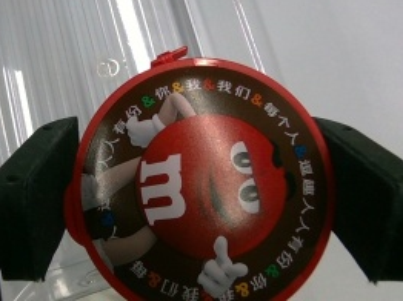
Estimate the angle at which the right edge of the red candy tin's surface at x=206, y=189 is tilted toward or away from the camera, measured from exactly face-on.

away by 6°

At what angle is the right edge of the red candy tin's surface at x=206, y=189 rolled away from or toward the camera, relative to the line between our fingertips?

toward by 2°

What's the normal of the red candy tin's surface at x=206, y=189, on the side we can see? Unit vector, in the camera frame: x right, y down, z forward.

[0.09, 0.02, -1.00]

